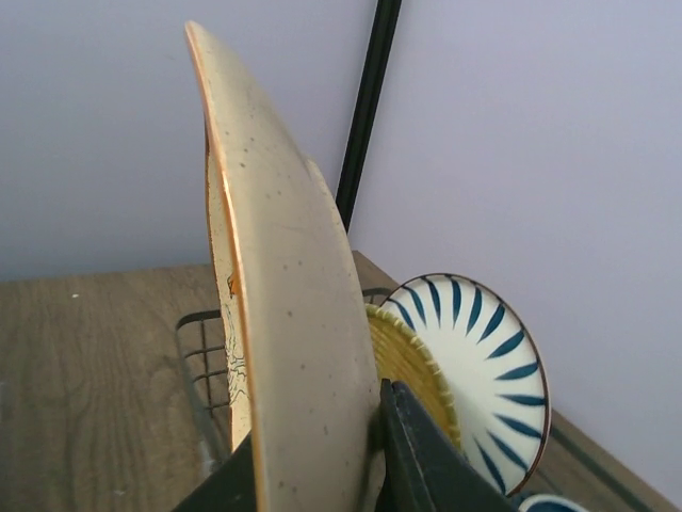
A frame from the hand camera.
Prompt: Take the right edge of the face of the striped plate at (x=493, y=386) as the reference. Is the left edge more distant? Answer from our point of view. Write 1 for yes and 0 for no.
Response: 1

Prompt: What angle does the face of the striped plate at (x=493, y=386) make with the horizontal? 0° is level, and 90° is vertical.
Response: 78°

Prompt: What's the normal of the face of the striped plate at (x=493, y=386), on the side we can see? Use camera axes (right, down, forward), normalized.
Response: [-0.78, -0.13, -0.61]

